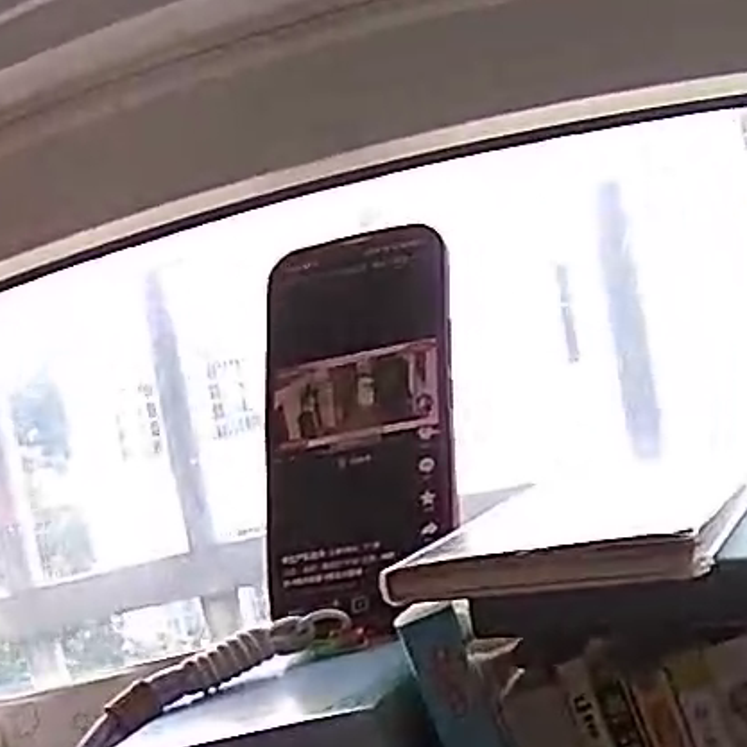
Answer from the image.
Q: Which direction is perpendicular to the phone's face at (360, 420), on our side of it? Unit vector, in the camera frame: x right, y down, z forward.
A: (-0.37, -0.32, -0.87)
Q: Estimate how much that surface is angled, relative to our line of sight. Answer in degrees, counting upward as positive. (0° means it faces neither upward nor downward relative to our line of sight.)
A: 18
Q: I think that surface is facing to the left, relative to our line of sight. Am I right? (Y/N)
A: Y
